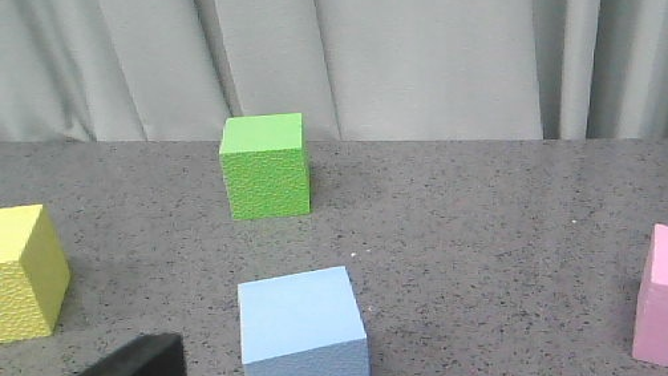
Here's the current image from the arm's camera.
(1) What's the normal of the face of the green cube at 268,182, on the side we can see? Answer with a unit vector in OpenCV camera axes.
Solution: (0.07, 0.54, -0.84)
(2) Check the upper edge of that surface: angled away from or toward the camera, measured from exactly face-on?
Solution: Toward
